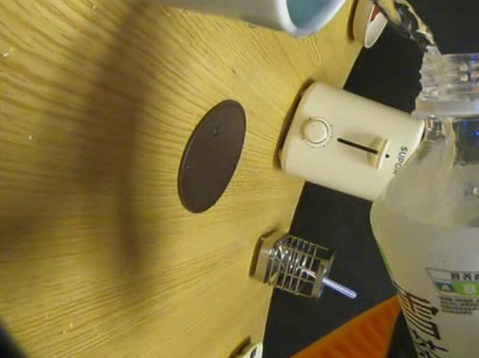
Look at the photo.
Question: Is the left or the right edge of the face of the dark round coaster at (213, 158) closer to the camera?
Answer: the left edge

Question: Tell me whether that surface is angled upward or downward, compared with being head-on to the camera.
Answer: downward

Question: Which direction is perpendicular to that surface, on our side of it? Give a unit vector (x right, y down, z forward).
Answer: (0.88, 0.32, -0.37)

